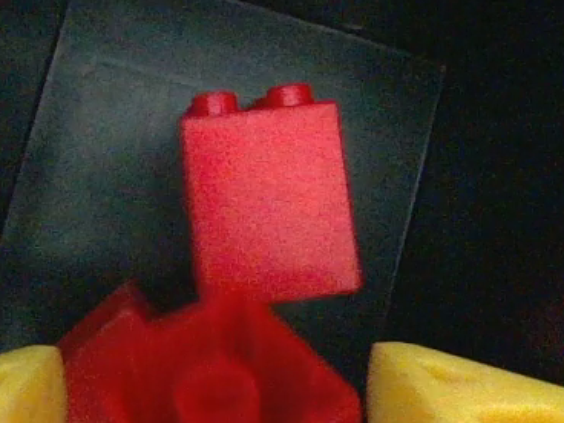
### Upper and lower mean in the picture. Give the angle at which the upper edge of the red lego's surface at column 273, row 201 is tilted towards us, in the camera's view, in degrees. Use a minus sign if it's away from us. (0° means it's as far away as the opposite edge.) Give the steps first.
Normal (right, down, forward): x=0.23, y=0.05, z=-0.97
Result: 2

